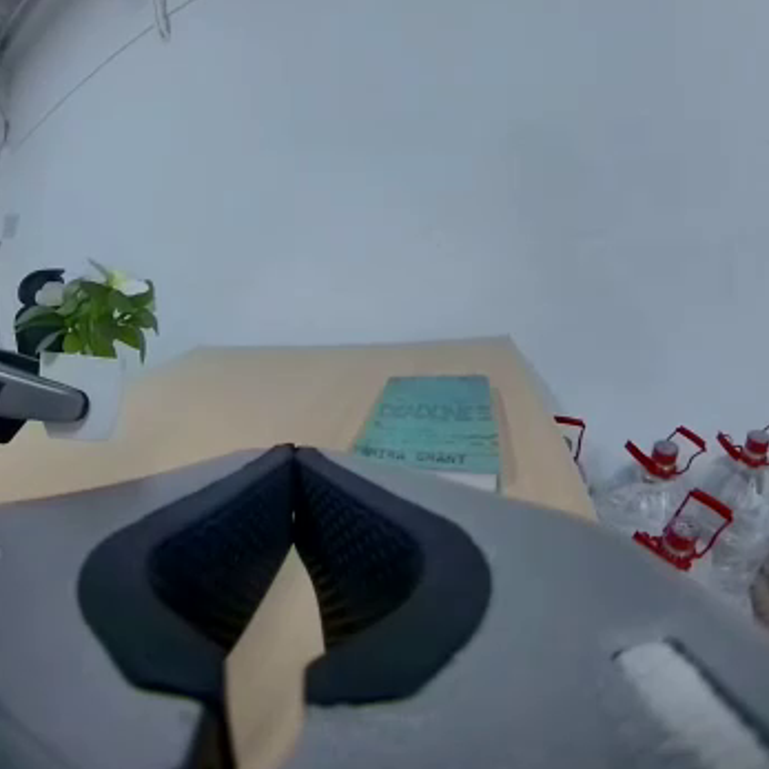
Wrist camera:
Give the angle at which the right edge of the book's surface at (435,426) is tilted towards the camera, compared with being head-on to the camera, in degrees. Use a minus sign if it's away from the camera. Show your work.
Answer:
Normal (right, down, forward): x=-0.09, y=-0.91, z=-0.41
Result: 3
